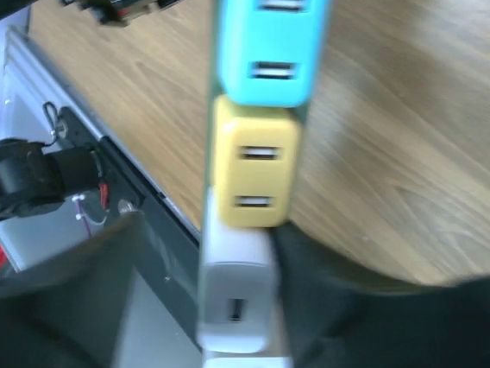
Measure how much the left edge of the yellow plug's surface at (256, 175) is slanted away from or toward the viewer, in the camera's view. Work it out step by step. Normal (right, down, forward): (0.02, 0.52, -0.86)
Result: 3 deg toward
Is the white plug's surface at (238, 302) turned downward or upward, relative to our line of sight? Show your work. Normal (right, down, forward): (-0.01, 0.44, -0.90)
Result: Down
